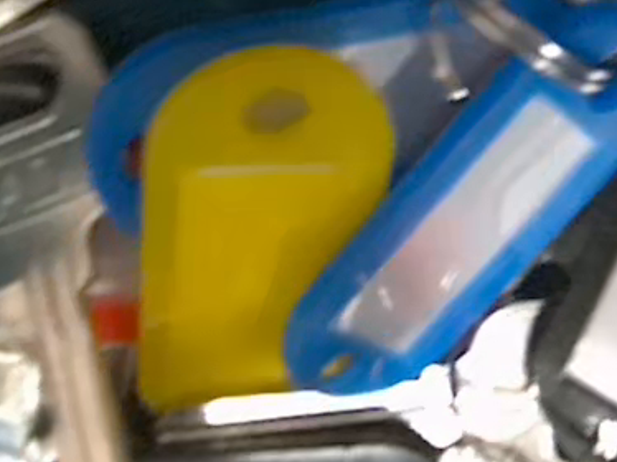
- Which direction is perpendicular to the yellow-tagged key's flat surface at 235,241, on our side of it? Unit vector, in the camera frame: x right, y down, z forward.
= x=0.08, y=0.63, z=-0.77
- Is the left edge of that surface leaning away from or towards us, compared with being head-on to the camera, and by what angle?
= Towards us by 2°
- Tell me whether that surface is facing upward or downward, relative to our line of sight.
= Downward
